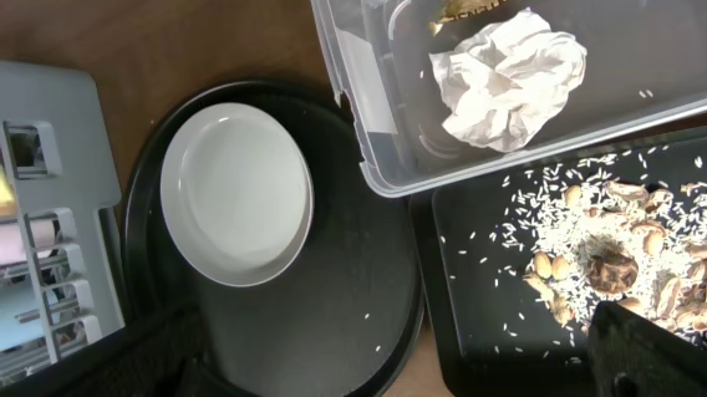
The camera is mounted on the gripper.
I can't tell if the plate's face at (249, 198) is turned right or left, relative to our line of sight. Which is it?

Left.

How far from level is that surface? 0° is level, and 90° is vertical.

2°.

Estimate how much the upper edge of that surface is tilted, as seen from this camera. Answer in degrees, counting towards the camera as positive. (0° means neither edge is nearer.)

9

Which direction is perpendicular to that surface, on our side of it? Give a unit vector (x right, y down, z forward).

(-0.40, 0.13, -0.91)

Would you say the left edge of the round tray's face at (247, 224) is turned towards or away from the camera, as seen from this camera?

Away from the camera.

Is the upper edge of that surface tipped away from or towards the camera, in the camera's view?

Towards the camera.

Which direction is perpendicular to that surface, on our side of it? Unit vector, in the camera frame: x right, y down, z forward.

(-0.41, 0.13, -0.91)

